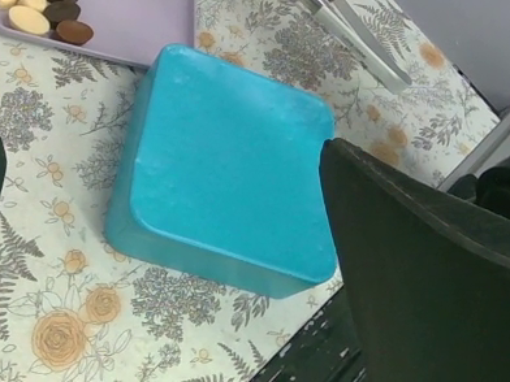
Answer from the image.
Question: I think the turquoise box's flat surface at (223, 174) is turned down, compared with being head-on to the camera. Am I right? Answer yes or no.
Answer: no

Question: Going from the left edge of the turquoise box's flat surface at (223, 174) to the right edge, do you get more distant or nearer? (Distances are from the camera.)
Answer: more distant

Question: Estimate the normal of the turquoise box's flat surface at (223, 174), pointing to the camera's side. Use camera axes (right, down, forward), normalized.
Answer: x=0.48, y=-0.37, z=-0.79

